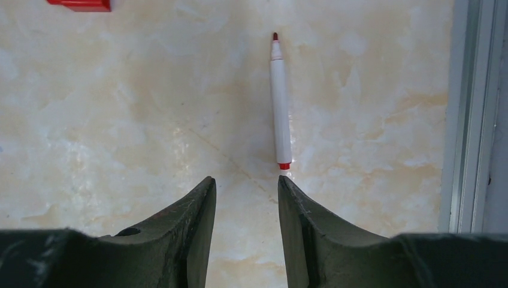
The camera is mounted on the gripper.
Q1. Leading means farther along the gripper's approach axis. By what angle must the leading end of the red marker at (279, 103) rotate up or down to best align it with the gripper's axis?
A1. Turn it down by 51 degrees

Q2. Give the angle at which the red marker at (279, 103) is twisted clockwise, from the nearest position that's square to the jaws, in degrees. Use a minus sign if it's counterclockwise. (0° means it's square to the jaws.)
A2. -7

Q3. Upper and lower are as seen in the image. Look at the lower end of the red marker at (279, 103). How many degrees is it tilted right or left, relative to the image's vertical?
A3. Right by 4 degrees

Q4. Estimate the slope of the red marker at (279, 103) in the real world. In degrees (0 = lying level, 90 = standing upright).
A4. 0 degrees

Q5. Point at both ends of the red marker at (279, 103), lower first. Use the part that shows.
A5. (284, 169) and (275, 32)

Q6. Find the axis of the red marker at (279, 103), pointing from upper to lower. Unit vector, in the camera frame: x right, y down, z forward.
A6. (0.08, 0.98, 0.17)

